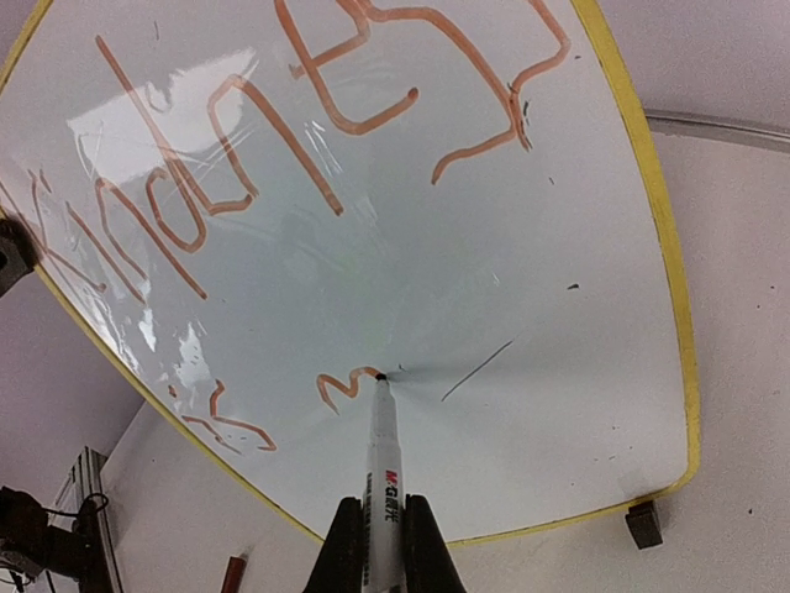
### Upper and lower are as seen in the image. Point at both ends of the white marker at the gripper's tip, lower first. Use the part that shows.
382,592 and 384,374

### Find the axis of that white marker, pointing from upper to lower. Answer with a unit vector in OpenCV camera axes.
(0.02, 0.32, -0.95)

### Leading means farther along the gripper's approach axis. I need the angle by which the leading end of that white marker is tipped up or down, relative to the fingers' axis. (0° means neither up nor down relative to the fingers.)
down by 7°

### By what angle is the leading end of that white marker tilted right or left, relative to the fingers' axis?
0°

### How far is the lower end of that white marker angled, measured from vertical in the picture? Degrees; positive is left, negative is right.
1

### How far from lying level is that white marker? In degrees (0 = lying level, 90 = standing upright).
25°

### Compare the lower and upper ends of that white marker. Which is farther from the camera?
upper

